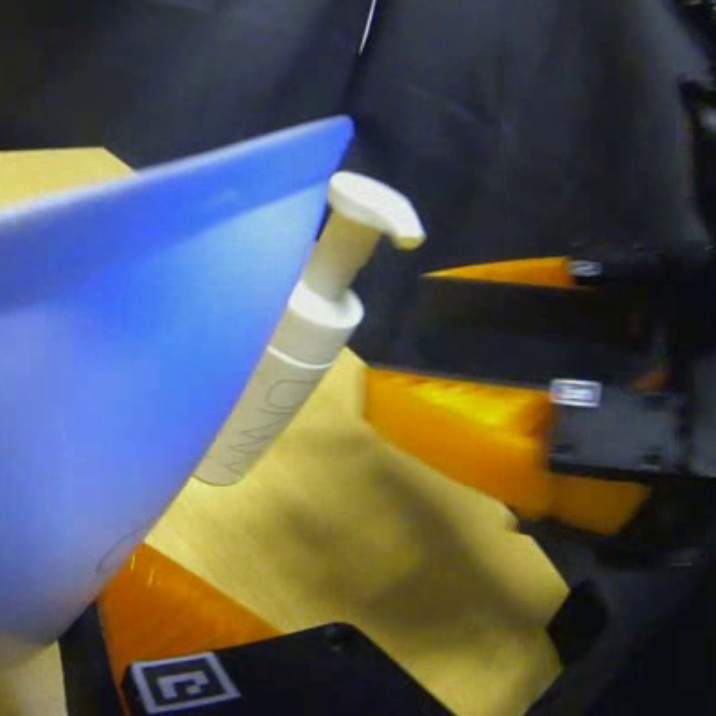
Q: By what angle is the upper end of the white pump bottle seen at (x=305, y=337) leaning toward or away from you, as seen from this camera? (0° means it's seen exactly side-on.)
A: toward me by 29 deg
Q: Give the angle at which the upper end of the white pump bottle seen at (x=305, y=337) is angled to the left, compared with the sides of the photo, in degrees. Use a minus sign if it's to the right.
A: -28
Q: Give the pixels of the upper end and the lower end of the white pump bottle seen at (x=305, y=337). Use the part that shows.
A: (x=375, y=180) and (x=214, y=486)
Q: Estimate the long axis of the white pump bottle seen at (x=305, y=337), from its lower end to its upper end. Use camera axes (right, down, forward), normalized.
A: [0.43, -0.79, -0.44]
